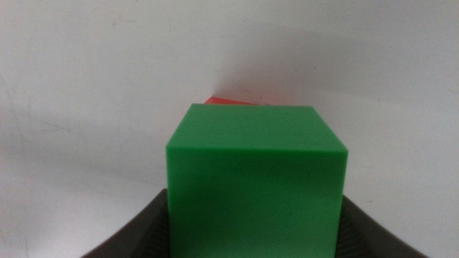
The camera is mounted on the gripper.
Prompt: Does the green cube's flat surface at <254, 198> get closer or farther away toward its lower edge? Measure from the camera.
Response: Farther away.

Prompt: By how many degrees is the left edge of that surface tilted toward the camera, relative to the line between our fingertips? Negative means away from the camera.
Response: -2

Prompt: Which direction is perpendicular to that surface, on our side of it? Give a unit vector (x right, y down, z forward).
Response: x=-0.05, y=0.22, z=-0.97

